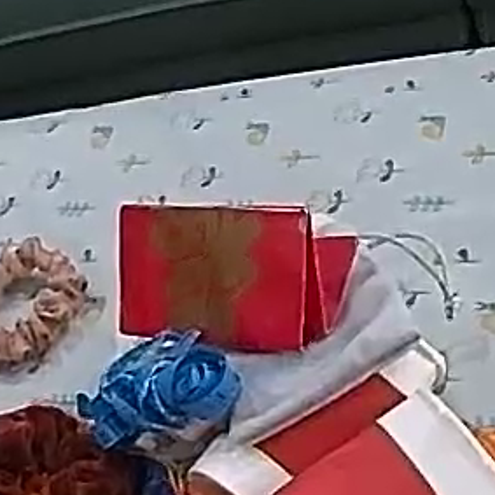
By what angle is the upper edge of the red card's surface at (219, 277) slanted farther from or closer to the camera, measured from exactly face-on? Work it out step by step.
Normal (right, down, forward): (-0.56, 0.10, -0.82)
Result: Closer to the camera by 9 deg

